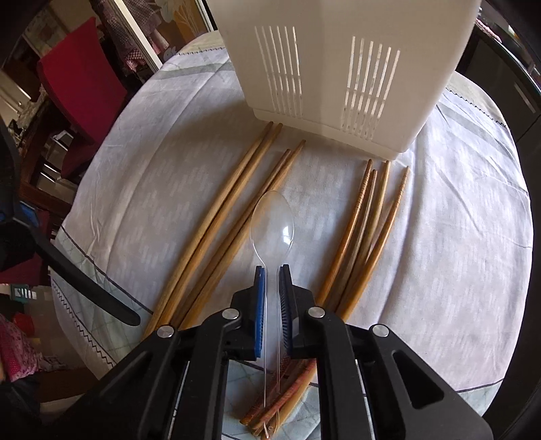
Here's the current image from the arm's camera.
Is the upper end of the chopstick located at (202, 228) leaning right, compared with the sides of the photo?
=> yep
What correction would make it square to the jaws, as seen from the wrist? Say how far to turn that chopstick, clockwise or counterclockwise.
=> turn it counterclockwise by 32 degrees
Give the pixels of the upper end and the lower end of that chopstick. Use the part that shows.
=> (272, 122) and (145, 340)
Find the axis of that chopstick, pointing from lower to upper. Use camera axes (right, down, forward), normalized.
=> x=0.49, y=-0.85, z=0.18
